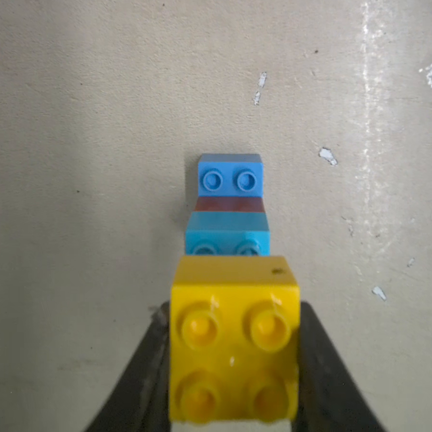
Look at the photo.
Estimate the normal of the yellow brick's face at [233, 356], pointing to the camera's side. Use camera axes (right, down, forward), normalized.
(-0.02, 0.19, -0.98)

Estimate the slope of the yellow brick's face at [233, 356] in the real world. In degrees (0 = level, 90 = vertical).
10°.

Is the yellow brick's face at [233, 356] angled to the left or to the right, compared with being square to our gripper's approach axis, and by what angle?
3° right.

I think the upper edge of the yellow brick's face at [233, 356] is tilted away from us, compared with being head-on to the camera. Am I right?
No.

